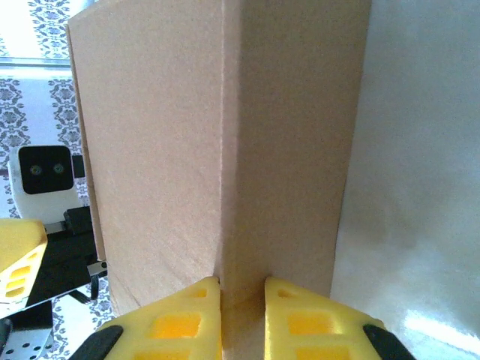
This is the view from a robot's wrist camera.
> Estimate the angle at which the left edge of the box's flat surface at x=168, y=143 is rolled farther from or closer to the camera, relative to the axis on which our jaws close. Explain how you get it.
Normal (right, down, forward): [-0.77, 0.20, -0.60]
Line between the fingertips: [1.00, 0.00, 0.00]
Result: 51° farther.
